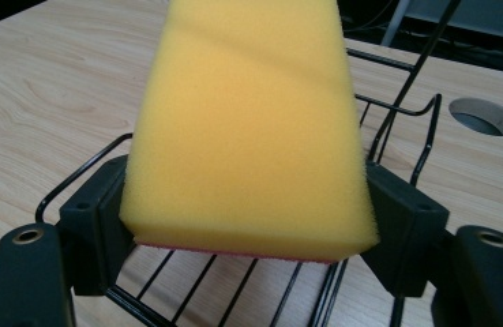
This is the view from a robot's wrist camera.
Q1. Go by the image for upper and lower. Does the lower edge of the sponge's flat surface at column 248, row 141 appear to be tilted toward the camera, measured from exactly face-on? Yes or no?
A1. yes

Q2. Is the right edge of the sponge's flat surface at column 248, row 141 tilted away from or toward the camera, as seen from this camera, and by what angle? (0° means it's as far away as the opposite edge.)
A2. away from the camera by 7 degrees

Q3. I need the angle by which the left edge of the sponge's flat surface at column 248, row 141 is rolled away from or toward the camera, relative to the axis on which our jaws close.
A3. 0 degrees

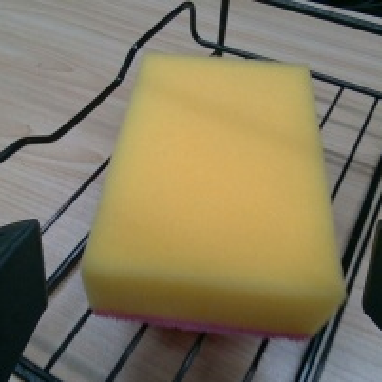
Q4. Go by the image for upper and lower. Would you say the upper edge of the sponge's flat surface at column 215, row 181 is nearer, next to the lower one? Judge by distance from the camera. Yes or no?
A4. no

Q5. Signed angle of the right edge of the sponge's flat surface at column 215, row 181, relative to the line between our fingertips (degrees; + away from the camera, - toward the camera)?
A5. -1

